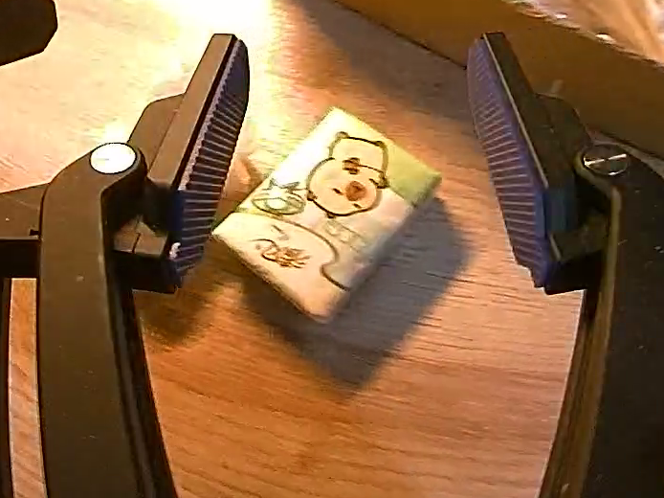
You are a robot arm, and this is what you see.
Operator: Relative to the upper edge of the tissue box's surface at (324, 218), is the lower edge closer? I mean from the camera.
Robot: yes
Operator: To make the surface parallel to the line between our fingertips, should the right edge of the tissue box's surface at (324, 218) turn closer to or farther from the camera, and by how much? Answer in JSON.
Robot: {"turn": "farther", "degrees": 3}
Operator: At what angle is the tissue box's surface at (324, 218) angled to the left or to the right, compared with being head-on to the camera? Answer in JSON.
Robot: {"direction": "left", "degrees": 6}
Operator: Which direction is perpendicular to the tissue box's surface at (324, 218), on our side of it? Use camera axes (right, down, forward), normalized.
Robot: (-0.09, -0.23, -0.97)
